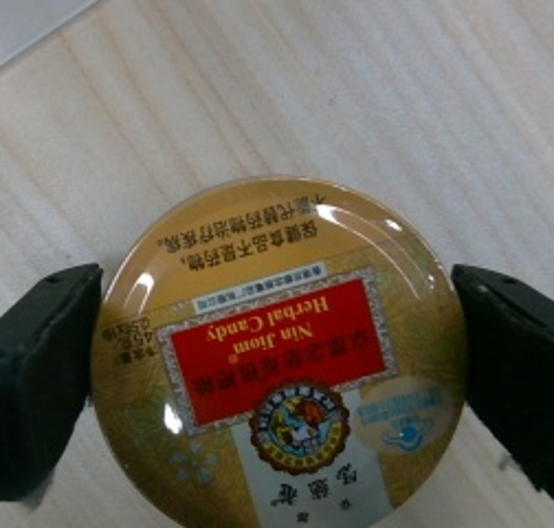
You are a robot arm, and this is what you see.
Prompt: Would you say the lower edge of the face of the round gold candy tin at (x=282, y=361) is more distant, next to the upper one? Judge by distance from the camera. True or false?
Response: true

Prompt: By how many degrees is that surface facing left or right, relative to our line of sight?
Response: right by 8 degrees

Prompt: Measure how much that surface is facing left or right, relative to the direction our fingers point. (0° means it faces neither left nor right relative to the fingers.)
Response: right by 2 degrees

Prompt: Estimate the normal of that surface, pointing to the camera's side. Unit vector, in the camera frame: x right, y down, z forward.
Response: [0.13, 0.08, -0.99]

